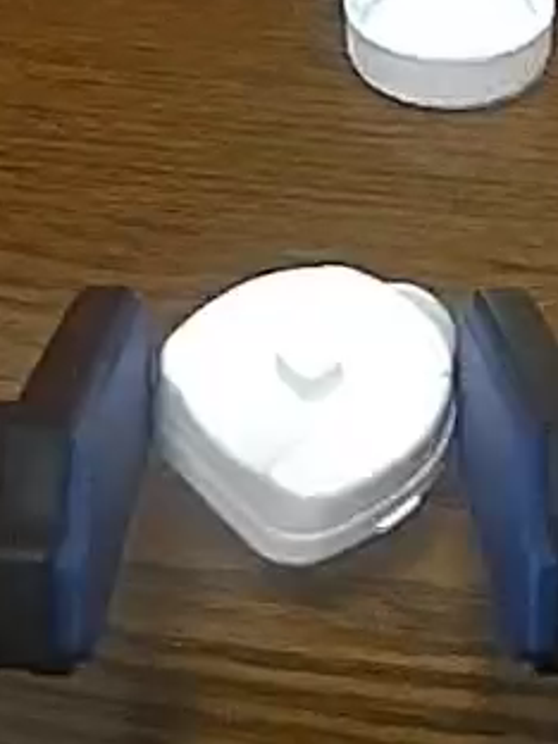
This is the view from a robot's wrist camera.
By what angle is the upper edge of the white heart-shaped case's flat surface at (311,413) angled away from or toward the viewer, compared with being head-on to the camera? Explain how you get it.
Normal (right, down, forward): [0.04, -0.61, -0.79]
Result: Away by 37°.
